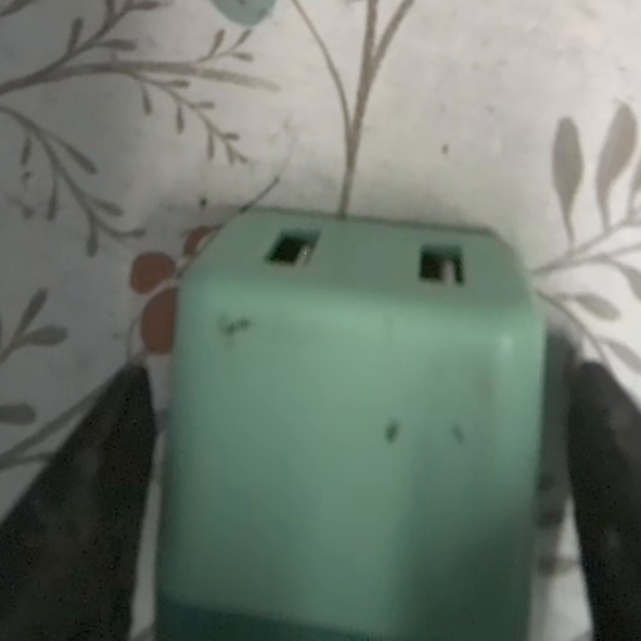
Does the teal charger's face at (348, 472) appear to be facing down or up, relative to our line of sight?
down

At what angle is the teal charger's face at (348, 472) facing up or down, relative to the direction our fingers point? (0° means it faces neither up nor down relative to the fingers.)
up by 30°

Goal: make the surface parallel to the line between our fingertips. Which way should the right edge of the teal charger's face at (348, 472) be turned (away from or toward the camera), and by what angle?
turn it away from the camera by 3°

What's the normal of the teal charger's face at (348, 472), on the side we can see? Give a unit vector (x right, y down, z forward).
(-0.09, 0.34, -0.94)

